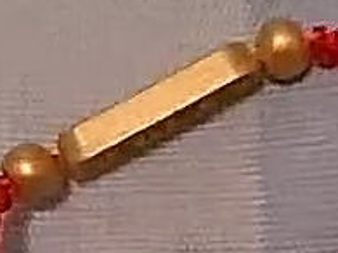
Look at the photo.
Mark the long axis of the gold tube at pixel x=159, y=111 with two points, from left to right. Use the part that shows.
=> x=63, y=165 and x=255, y=57
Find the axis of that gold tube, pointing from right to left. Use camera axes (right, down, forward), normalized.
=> [-0.87, 0.50, 0.02]
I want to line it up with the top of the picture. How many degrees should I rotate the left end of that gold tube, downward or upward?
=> Turn it 29 degrees upward.
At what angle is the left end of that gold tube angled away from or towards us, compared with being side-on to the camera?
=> 1 degree away from us.
